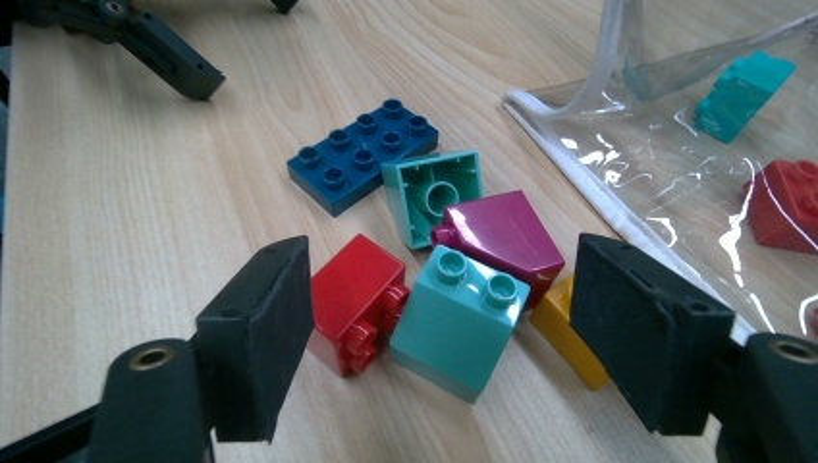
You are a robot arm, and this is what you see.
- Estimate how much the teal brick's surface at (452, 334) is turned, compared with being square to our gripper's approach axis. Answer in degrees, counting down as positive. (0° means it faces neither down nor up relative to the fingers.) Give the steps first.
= Normal (right, down, forward): (-0.27, 0.09, -0.96)
Fingers: (-0.01, -0.31, 0.95)
Result: -12
